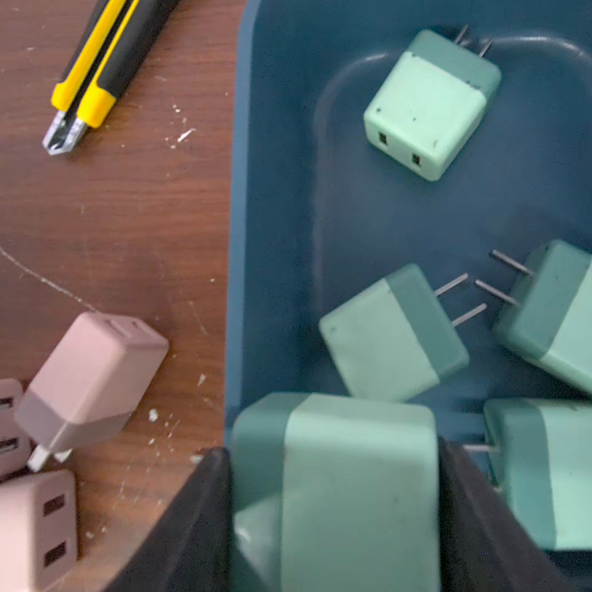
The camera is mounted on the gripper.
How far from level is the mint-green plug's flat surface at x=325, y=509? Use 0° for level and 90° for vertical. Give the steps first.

Normal (right, down, forward): [-0.17, -0.10, -0.98]
Up: [-0.21, -0.14, -0.97]
Result: 4 degrees

